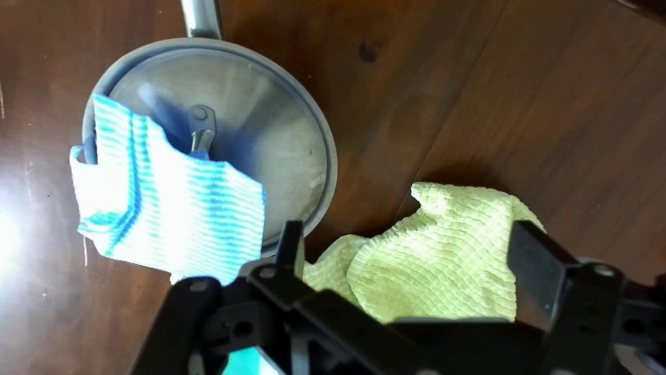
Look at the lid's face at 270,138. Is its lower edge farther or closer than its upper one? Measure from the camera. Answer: Farther
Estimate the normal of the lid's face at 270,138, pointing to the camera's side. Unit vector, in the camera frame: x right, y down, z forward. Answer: [0.09, 0.49, -0.87]
